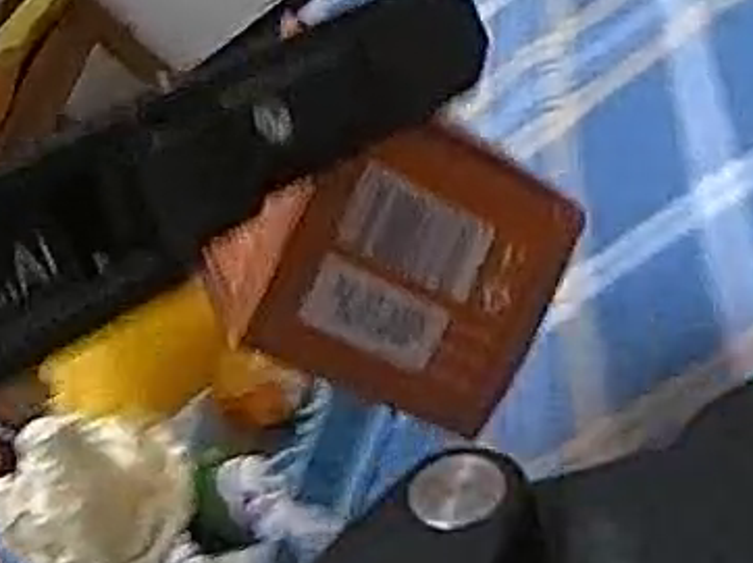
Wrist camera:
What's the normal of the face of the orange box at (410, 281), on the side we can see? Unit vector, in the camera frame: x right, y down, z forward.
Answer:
(0.16, 0.39, -0.91)
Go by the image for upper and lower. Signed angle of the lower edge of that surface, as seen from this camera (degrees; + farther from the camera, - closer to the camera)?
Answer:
23
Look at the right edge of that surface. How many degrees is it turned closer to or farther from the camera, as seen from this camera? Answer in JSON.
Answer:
{"direction": "farther", "degrees": 12}
